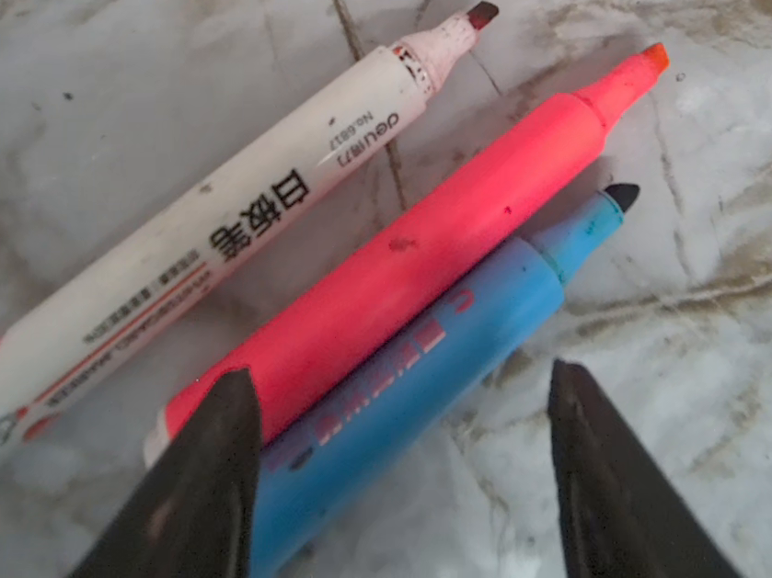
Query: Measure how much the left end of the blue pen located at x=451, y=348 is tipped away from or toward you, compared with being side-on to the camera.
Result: toward by 6°
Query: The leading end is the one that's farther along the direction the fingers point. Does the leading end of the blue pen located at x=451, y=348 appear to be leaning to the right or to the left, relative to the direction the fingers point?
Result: right
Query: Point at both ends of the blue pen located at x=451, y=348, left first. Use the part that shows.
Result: x=236, y=543 and x=633, y=182
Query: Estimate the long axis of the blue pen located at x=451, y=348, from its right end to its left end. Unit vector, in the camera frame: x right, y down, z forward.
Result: x=-0.80, y=0.59, z=-0.06
